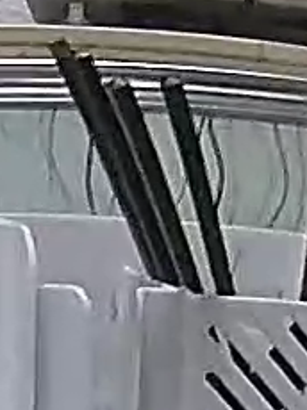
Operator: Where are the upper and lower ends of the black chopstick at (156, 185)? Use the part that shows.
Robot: (115, 79) and (193, 293)
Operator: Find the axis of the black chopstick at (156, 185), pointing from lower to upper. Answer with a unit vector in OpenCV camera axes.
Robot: [-0.29, -0.94, -0.17]
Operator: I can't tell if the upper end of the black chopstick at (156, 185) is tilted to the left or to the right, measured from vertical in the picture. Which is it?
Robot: left
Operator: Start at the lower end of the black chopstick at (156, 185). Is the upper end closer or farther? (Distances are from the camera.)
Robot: closer
